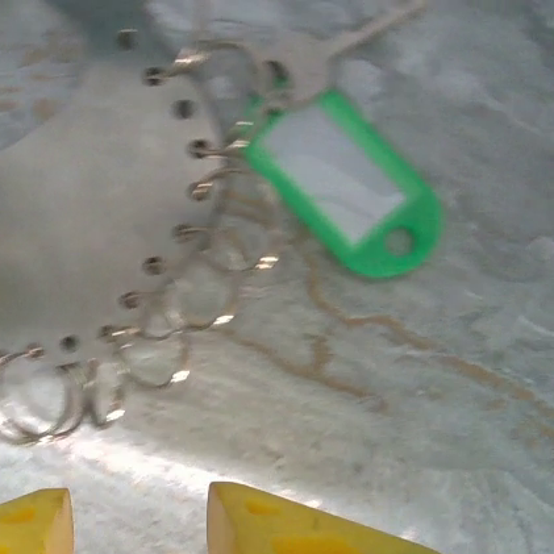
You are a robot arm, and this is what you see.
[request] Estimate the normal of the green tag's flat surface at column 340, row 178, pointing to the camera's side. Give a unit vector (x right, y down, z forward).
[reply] [0.02, 0.06, -1.00]
